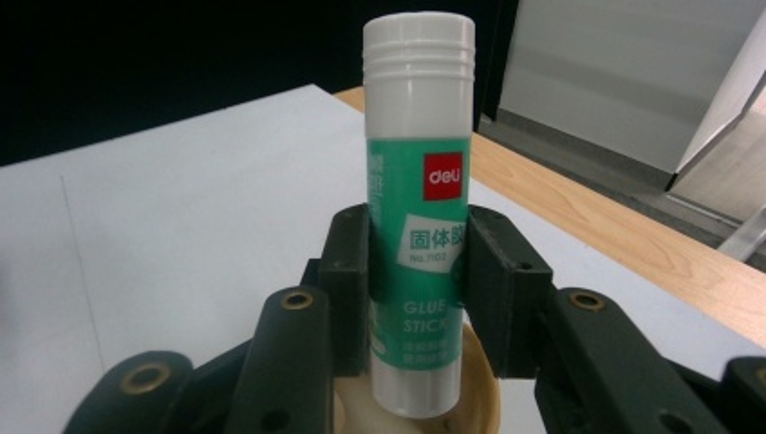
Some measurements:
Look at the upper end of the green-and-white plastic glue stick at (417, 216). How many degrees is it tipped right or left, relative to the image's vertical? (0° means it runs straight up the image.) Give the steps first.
Ends: upper (414, 13); lower (419, 419)
Result: left by 1°
